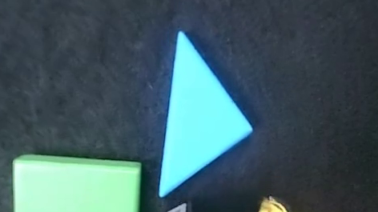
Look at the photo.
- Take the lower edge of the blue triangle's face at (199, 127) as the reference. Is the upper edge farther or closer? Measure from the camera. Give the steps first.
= Normal (right, down, forward): x=-0.04, y=0.10, z=-0.99
Result: Closer
